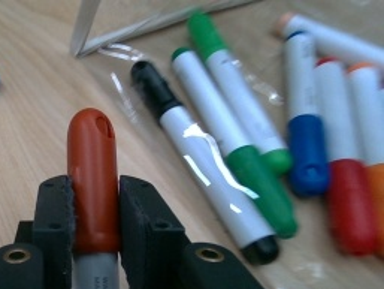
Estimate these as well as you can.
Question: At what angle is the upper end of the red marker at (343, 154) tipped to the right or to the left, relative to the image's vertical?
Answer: 9° to the left.

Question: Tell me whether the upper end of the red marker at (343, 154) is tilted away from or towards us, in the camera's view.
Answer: Away from us.

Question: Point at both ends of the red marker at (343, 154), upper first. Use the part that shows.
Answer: (328, 57) and (358, 254)

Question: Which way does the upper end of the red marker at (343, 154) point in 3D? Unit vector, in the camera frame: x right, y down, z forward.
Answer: x=0.10, y=-0.73, z=0.67

